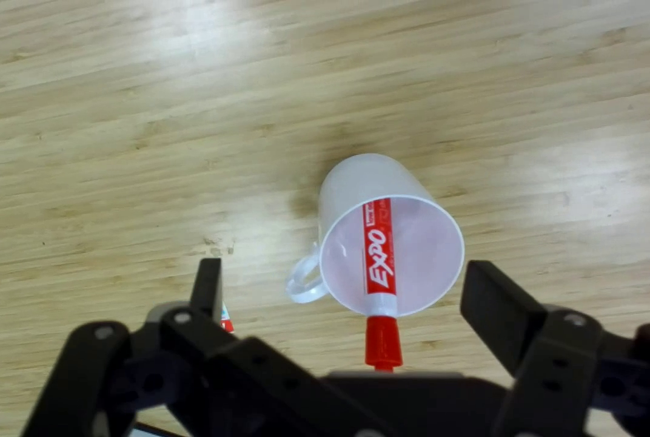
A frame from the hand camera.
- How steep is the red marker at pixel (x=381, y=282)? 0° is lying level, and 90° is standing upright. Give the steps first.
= Ends: upper (x=377, y=198); lower (x=385, y=370)
Axis, lower to upper (right, down, forward): [-0.01, -0.95, 0.32]
Up: [0.04, 0.43, -0.90]
Result: 44°
